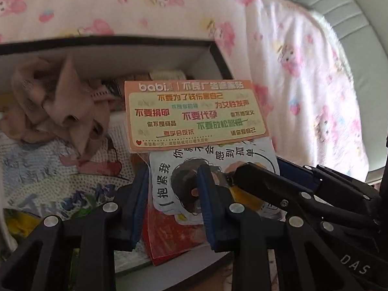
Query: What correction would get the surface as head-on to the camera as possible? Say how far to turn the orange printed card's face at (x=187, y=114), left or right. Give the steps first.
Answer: Normal (right, down, forward): x=0.29, y=-0.25, z=-0.92
Result: turn it 16 degrees left
